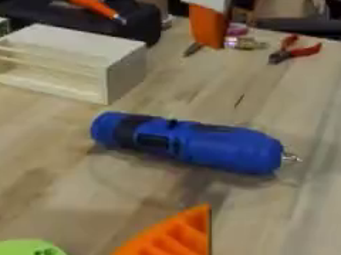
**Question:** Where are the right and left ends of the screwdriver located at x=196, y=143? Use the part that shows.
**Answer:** x=298, y=163 and x=91, y=124

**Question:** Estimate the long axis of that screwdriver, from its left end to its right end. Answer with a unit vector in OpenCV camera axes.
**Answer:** (0.92, 0.16, -0.36)

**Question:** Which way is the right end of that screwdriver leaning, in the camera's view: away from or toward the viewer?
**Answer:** toward

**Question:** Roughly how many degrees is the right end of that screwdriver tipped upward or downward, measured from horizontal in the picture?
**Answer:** 11° down

